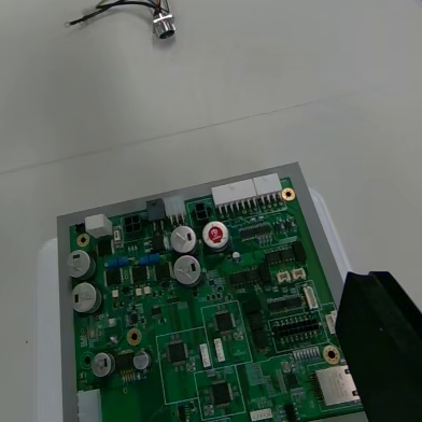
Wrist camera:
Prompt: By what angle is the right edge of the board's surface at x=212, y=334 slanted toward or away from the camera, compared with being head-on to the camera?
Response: 5 degrees toward

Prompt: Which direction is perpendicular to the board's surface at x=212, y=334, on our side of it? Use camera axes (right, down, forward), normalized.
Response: x=-0.08, y=-0.25, z=-0.97

